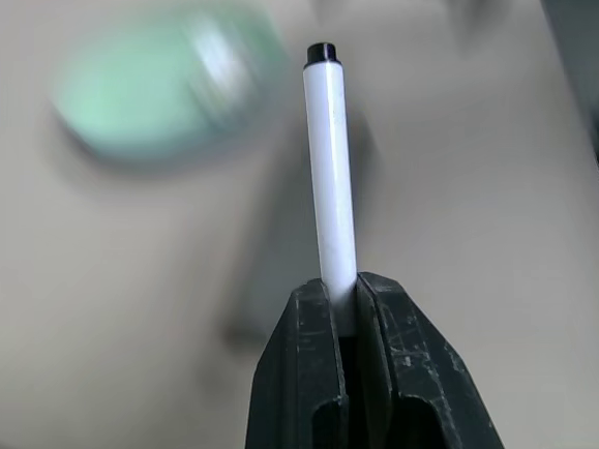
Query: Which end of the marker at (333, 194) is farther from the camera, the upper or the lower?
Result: upper
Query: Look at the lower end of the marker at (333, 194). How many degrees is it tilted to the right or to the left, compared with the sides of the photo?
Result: 5° right
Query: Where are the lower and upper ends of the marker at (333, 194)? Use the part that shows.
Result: (344, 336) and (320, 43)
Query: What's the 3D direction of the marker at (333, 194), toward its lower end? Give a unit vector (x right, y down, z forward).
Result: [0.08, 0.99, -0.09]
